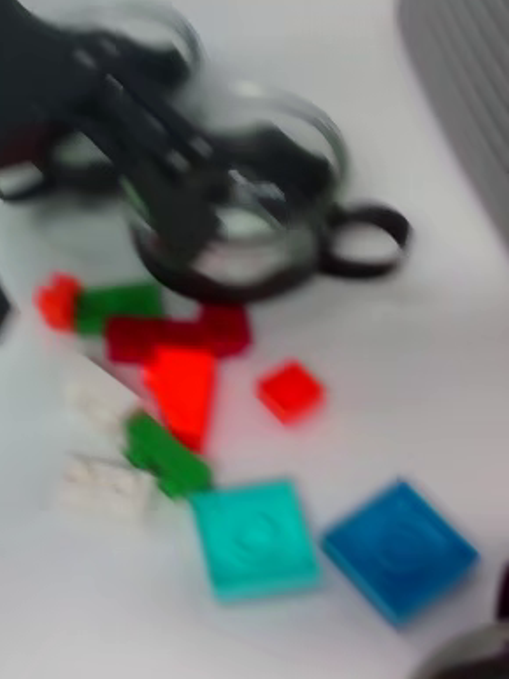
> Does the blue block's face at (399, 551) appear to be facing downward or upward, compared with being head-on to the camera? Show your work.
Normal (right, down, forward): (0.01, -0.53, -0.85)
Result: Up
